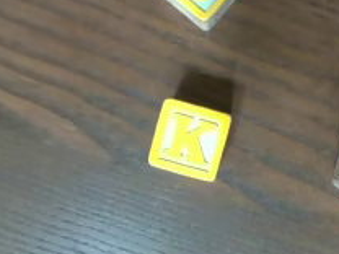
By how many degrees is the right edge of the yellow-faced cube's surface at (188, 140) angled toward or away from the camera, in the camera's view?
toward by 4°
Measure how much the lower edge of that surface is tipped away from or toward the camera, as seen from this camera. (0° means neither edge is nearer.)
away by 4°
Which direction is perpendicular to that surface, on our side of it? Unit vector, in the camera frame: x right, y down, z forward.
(-0.11, 0.04, -0.99)
